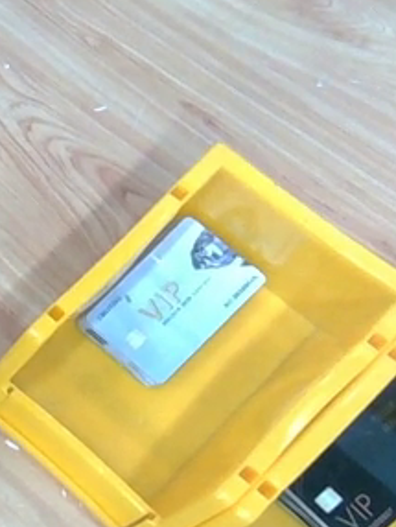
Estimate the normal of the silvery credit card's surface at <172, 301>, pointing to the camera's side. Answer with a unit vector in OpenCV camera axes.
(0.32, -0.26, -0.91)

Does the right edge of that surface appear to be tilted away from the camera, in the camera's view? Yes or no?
yes

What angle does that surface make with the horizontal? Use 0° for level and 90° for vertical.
1 deg

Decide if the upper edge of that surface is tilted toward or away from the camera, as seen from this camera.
away from the camera

